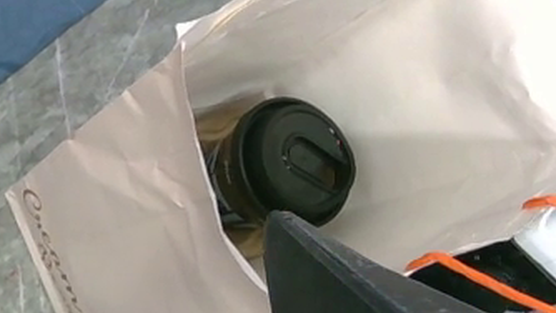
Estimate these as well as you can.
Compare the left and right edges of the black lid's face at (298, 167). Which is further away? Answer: right
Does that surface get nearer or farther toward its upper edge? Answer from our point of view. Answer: farther
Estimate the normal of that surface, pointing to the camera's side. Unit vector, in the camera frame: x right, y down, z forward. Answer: x=0.57, y=-0.20, z=-0.80
